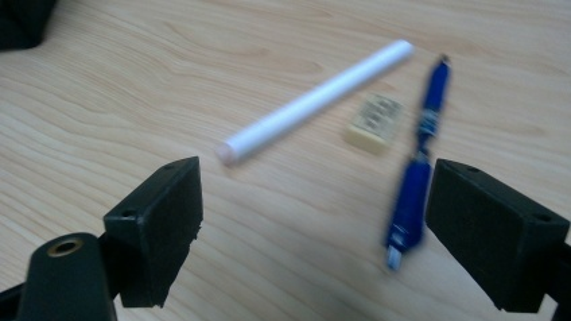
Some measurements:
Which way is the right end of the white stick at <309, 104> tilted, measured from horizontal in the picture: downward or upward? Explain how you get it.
Ends: right <411, 43>; left <219, 158>
Result: upward
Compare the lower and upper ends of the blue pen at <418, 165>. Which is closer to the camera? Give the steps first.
Ends: upper <442, 55>; lower <395, 270>
Axis, lower to upper (right, down, forward): x=0.40, y=-0.77, z=0.50
Result: the lower end
